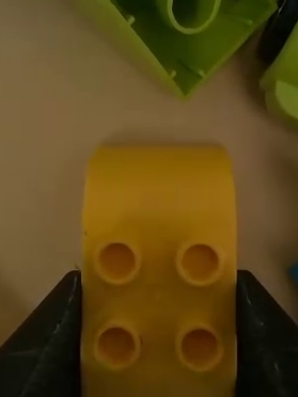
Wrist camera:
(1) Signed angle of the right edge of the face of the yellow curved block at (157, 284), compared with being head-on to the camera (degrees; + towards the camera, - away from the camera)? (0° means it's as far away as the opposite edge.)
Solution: 2
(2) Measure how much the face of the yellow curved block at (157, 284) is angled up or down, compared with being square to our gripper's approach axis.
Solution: up by 32°
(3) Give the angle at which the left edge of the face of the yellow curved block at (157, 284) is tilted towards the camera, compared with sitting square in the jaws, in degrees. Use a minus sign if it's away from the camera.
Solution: -3
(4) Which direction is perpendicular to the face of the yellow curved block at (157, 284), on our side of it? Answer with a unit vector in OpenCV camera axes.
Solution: x=-0.05, y=0.02, z=-1.00
